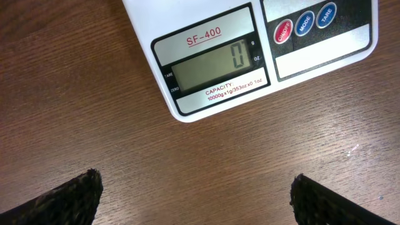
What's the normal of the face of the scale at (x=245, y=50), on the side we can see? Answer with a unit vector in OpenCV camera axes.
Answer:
[0.06, 0.34, -0.94]
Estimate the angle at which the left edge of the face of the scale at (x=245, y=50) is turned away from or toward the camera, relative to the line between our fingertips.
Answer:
toward by 4°
